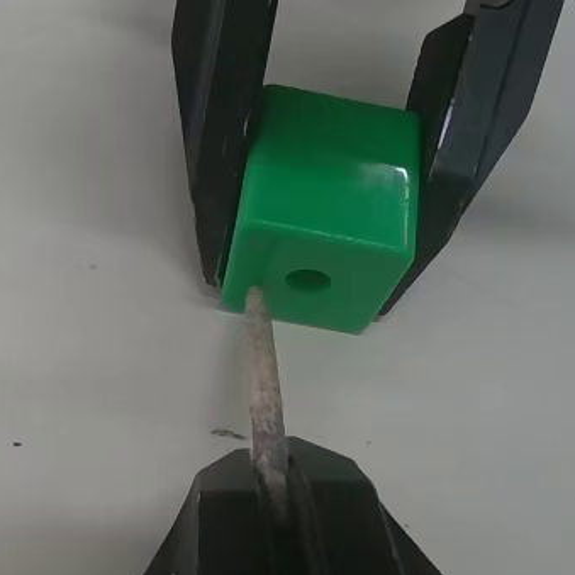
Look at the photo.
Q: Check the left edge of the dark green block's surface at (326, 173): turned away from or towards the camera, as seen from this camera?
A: towards
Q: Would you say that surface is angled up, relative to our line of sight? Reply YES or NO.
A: YES
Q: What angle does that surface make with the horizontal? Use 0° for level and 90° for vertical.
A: 6 degrees
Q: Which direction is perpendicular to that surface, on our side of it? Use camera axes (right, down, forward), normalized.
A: [0.17, -0.45, -0.88]
